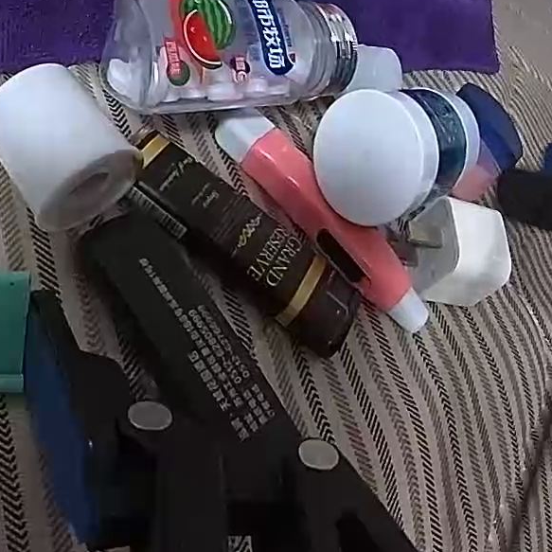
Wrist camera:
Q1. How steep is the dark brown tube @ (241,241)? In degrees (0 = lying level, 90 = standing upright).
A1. 1°

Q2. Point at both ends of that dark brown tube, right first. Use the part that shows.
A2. (349,336) and (128,150)

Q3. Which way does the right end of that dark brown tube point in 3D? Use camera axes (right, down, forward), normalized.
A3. [0.77, 0.63, 0.12]

